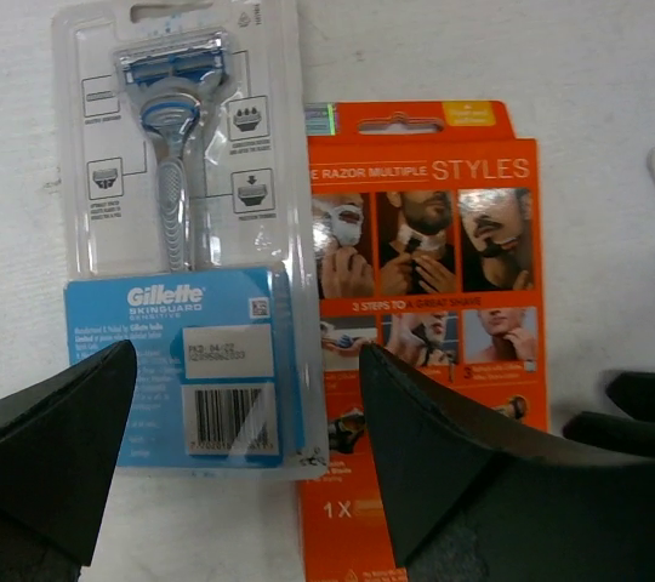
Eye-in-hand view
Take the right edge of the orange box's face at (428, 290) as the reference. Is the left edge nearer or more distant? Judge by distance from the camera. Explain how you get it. Normal (right, down, forward): (0.17, -0.01, -0.99)
Result: Nearer
